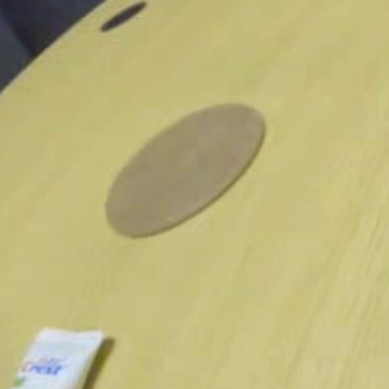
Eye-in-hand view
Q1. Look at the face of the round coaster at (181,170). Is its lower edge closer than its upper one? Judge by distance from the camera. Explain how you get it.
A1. Normal (right, down, forward): x=-0.52, y=-0.66, z=-0.54
Result: yes

